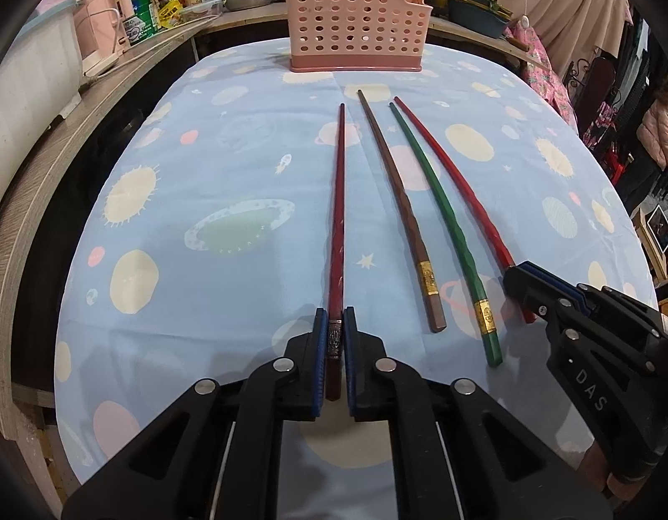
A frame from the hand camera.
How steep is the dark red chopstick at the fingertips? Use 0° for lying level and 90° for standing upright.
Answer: 1°
